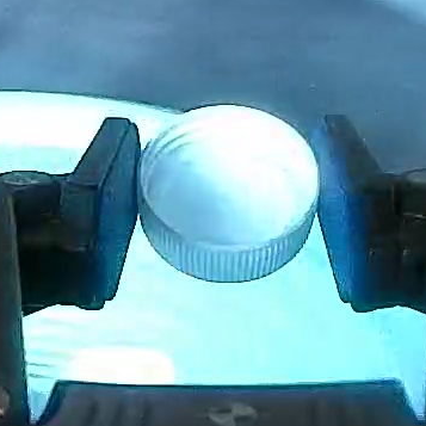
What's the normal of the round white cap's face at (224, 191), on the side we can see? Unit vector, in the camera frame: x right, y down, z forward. [0.02, -0.52, -0.86]
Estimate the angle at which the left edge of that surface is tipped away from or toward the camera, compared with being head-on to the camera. Toward the camera by 2°
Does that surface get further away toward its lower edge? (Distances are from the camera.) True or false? False
